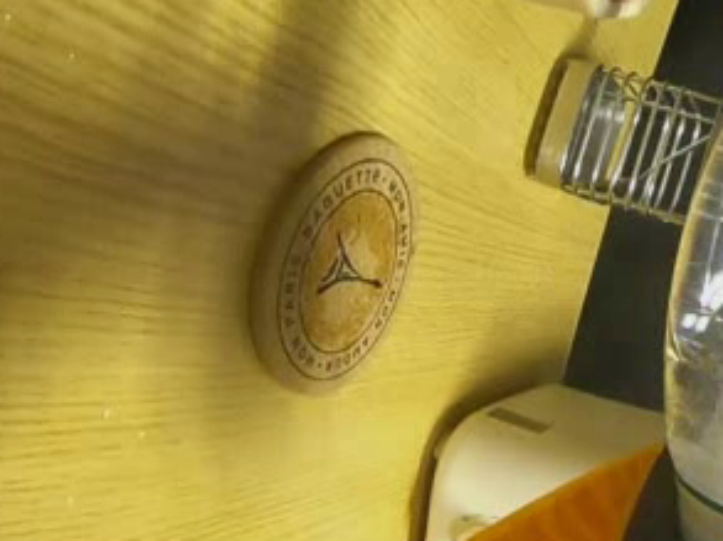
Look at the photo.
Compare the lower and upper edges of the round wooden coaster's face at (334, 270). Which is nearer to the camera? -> the upper edge
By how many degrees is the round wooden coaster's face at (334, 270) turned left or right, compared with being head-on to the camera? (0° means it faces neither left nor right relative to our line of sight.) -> 58° right
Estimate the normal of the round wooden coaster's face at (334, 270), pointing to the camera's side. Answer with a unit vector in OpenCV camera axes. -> (0.84, 0.23, -0.49)
